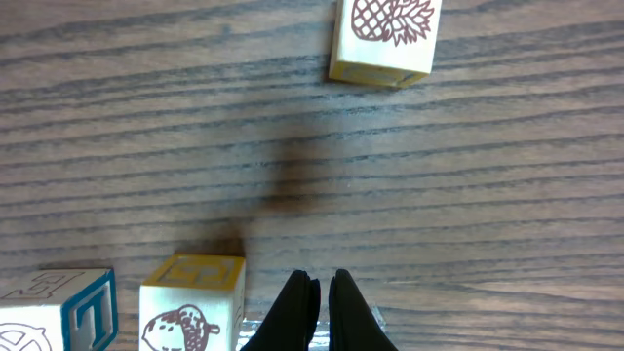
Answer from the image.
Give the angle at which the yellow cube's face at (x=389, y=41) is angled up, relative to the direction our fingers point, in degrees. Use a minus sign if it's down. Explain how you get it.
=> Normal (right, down, forward): x=0.05, y=0.17, z=-0.99
Fingers: x=0.01, y=-0.44, z=0.90
Result: 16
